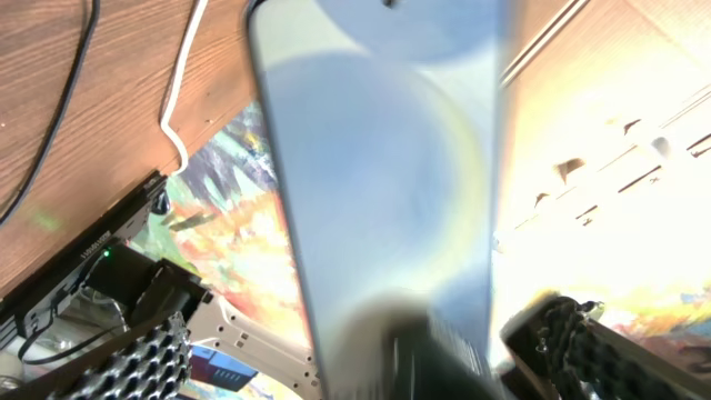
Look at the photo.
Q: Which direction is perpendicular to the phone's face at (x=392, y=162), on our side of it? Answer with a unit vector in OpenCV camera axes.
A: x=0.21, y=0.41, z=-0.89
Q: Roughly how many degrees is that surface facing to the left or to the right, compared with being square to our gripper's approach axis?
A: 12° to the right
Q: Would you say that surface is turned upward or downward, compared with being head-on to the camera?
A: downward
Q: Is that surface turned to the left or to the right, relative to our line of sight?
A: to the right
